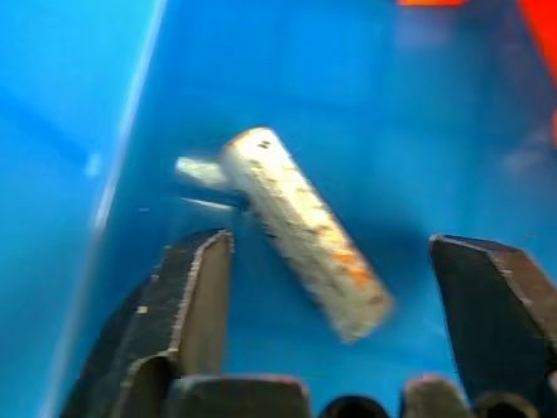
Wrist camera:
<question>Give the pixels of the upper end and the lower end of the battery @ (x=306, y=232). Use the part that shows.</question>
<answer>(x=240, y=134) and (x=372, y=331)</answer>
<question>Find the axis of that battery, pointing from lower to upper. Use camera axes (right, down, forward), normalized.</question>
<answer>[-0.55, -0.82, 0.14]</answer>
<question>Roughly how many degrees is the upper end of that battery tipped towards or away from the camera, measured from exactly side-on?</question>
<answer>4° away</answer>
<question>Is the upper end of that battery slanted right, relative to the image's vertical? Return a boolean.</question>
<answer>false</answer>
